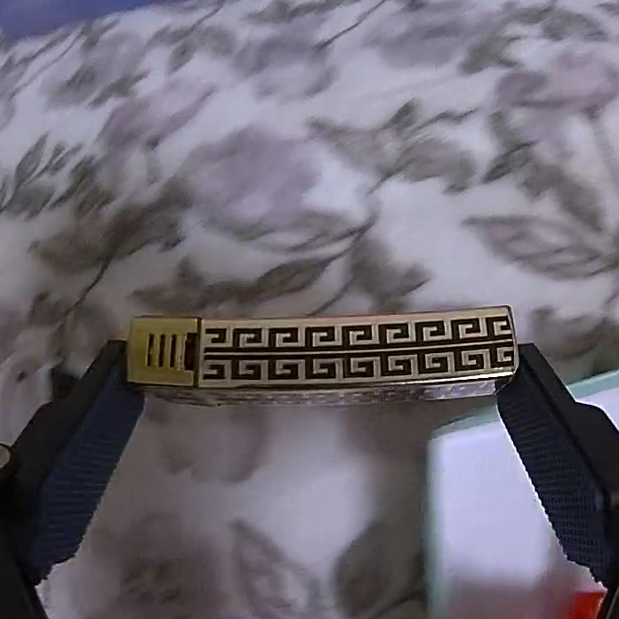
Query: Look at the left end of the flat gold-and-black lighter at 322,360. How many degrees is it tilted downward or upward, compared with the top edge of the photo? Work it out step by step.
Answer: Ends: left 126,361; right 517,345
Result: 2 deg down.
